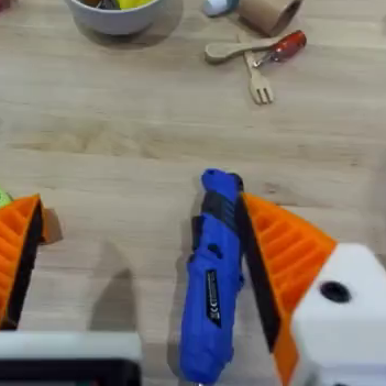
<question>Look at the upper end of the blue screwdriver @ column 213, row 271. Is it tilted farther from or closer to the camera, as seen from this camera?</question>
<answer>Farther from the camera.</answer>
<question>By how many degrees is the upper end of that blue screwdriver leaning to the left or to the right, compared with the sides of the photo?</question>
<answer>5 degrees to the right.</answer>
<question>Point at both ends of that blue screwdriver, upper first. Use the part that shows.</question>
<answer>column 222, row 170 and column 202, row 384</answer>
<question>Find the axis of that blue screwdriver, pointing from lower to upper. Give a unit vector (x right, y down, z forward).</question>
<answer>x=0.11, y=-0.90, z=0.43</answer>
